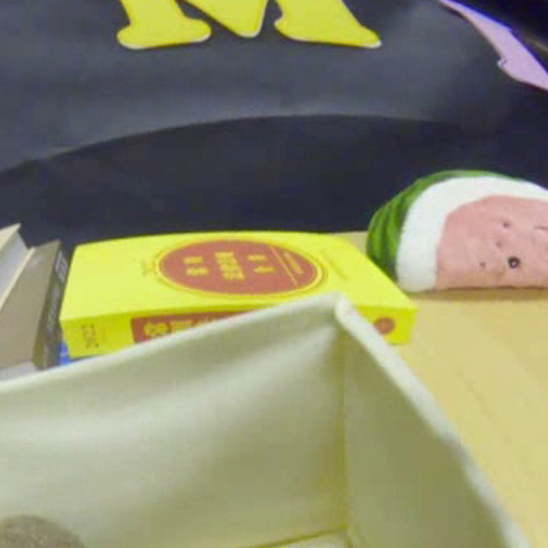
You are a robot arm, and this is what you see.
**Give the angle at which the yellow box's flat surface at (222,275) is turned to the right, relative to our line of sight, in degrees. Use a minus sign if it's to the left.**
2

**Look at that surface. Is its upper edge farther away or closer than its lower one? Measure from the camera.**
Farther away.

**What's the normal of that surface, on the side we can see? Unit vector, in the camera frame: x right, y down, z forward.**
x=0.09, y=-0.90, z=-0.43

